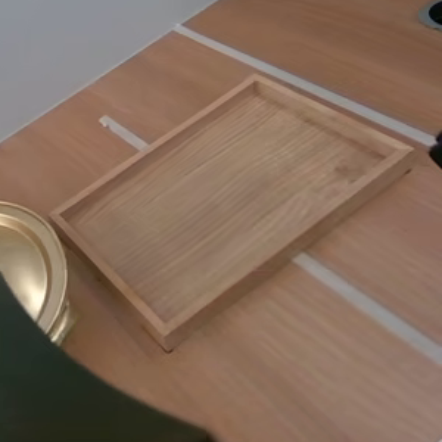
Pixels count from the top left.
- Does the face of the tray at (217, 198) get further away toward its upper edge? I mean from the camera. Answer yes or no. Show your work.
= Normal (right, down, forward): [-0.03, -0.60, -0.80]
Result: yes
